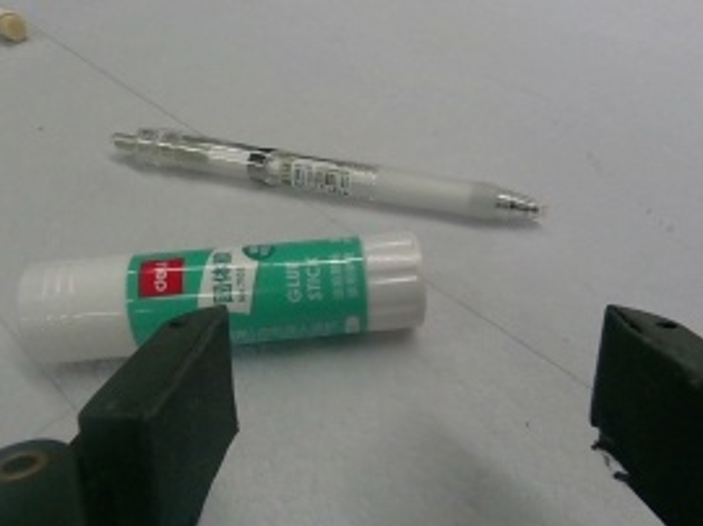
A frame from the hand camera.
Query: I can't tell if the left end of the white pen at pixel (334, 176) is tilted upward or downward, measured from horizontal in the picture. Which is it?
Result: Up
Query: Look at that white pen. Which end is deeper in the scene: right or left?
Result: Left
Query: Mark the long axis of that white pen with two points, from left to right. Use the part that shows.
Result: (113, 140) and (542, 212)
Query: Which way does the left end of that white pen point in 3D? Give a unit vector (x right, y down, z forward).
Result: [-0.97, -0.18, 0.17]
